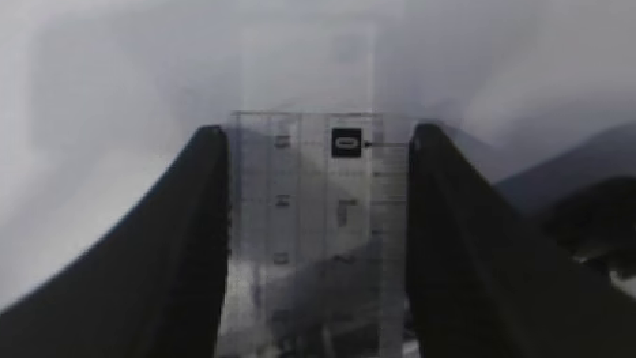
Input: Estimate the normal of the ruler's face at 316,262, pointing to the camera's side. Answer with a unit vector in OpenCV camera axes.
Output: (-0.04, 0.30, -0.95)
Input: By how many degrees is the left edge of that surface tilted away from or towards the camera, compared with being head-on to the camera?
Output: 2° away from the camera
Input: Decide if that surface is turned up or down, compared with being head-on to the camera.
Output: down
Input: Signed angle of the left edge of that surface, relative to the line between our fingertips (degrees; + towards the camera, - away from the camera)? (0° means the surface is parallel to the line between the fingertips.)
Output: -4
